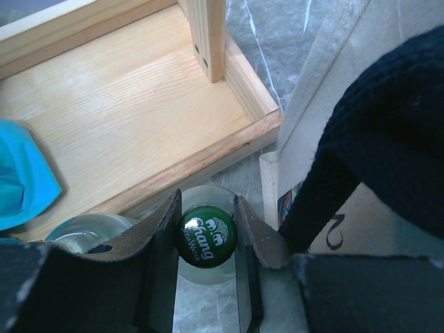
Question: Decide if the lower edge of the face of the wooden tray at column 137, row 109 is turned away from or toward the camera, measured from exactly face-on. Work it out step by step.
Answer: Normal (right, down, forward): x=0.02, y=-0.24, z=-0.97
Result: Toward

